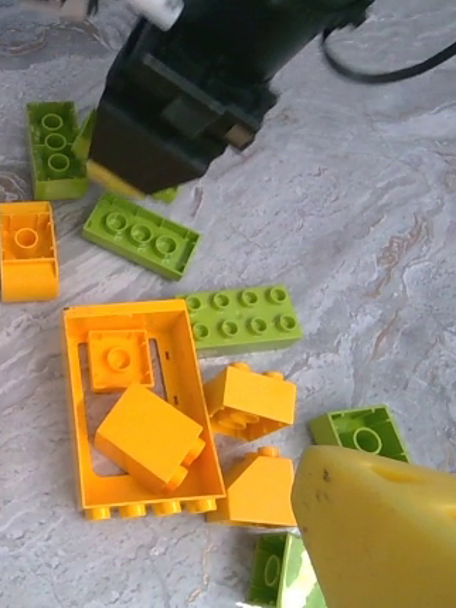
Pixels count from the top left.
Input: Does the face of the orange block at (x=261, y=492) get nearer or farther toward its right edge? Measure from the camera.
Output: Farther.
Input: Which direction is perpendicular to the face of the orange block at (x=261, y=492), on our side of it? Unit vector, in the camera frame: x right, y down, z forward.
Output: (0.34, -0.40, -0.85)
